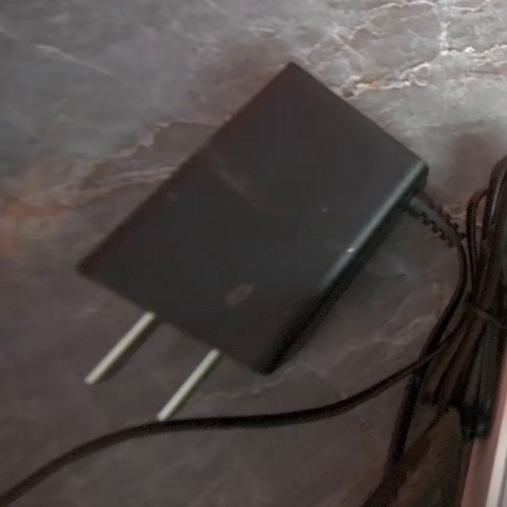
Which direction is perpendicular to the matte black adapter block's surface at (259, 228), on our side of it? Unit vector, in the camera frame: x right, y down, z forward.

x=-0.27, y=-0.07, z=-0.96

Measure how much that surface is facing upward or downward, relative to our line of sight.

7° up

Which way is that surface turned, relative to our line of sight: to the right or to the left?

left

